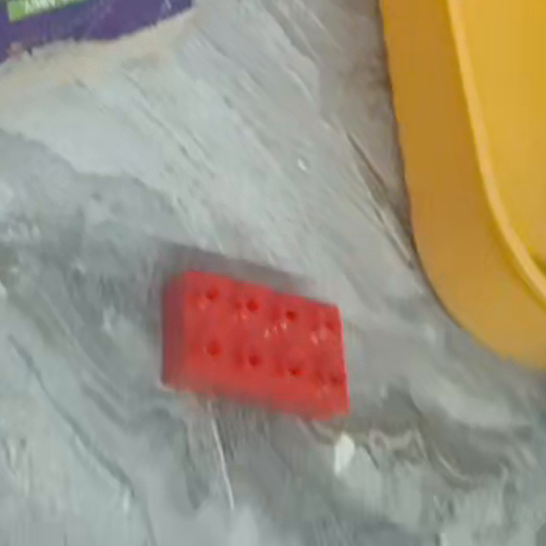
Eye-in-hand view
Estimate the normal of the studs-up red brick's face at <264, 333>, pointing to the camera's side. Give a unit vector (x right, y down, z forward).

[0.51, -0.21, -0.84]

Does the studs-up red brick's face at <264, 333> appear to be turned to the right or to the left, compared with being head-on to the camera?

Right

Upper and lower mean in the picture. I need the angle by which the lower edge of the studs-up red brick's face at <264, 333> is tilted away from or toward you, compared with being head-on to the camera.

Toward by 12°

